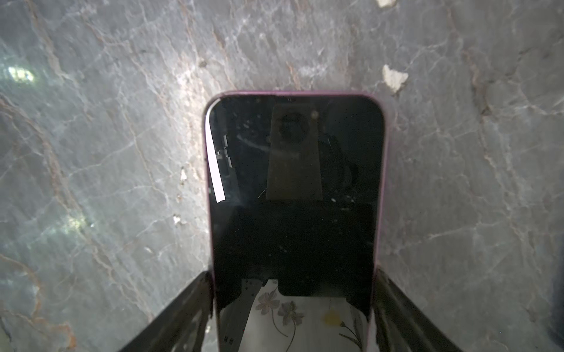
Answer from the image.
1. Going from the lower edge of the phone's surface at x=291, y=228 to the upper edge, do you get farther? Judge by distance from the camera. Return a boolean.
False
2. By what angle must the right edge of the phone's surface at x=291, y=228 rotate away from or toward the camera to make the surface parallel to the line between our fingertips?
Turn it away from the camera by 2 deg
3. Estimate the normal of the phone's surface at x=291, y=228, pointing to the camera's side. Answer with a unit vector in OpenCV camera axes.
[-0.05, 0.23, -0.97]
